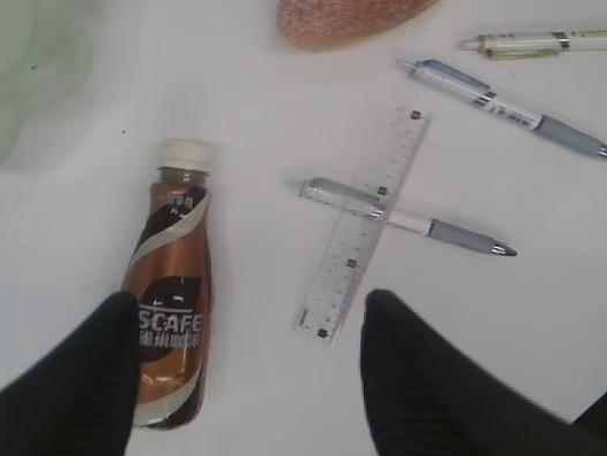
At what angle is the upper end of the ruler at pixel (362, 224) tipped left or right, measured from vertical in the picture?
24 degrees right
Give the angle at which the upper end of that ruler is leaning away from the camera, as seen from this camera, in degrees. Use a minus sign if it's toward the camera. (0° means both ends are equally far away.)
-3
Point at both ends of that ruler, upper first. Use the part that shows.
(414, 110) and (311, 338)
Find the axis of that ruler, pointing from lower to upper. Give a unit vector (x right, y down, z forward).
[0.41, -0.91, -0.10]
